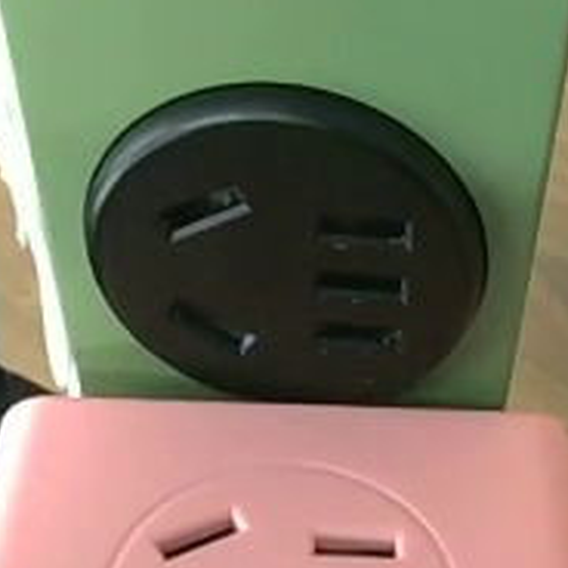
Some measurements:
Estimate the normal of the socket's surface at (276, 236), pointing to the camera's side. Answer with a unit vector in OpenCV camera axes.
[-0.08, 0.68, -0.73]
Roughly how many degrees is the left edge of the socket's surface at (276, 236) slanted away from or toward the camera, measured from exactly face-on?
Away by 7°
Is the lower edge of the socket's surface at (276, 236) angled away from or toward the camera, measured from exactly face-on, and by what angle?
Away by 41°
